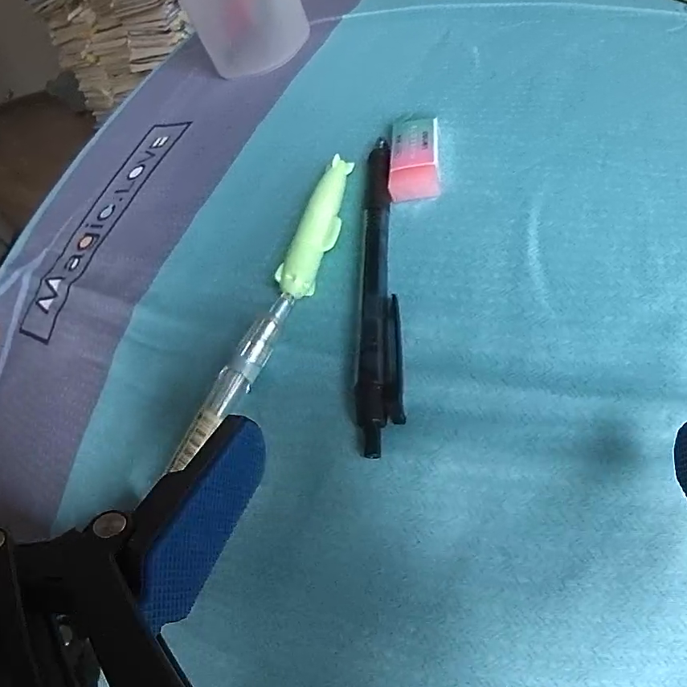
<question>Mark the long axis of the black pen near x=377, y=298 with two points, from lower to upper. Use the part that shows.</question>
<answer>x=383, y=457 and x=378, y=138</answer>
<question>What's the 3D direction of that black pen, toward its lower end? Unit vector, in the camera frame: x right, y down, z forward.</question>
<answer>[-0.02, 0.89, -0.46]</answer>
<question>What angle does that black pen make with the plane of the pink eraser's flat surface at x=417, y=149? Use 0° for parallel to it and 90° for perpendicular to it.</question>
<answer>1°</answer>
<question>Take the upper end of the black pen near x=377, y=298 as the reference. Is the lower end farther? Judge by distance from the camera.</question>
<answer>no</answer>
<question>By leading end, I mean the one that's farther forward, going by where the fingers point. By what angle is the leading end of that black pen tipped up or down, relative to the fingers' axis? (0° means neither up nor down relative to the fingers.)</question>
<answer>40° up</answer>
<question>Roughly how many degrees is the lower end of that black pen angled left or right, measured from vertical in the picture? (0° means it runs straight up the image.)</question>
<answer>1° right</answer>
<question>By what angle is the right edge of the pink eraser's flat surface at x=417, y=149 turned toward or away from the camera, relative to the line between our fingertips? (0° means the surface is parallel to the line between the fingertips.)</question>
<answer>9° toward</answer>
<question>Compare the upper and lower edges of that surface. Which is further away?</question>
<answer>upper</answer>
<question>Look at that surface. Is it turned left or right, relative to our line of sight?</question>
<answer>left</answer>
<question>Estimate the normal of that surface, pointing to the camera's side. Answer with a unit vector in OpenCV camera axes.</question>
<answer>[-0.36, -0.43, -0.83]</answer>
